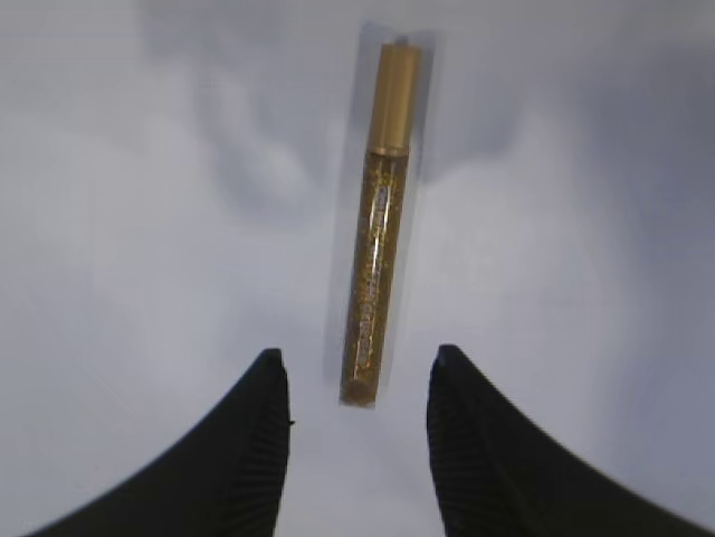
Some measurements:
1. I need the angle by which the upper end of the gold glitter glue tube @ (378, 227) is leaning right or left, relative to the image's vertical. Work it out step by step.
Ends: upper (401, 43); lower (357, 405)
Result: 7 degrees right
